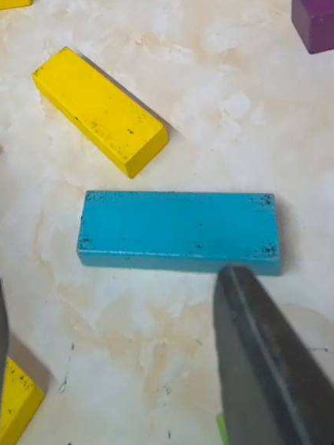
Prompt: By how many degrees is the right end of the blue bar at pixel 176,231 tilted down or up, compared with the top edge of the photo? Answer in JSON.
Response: {"direction": "up", "degrees": 1}

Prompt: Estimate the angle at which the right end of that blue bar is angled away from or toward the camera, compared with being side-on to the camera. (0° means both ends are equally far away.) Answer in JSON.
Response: {"direction": "toward", "degrees": 7}

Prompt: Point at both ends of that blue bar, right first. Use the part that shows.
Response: 278,229 and 78,233

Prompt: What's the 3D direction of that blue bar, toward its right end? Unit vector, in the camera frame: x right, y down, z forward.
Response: x=0.99, y=-0.04, z=-0.14

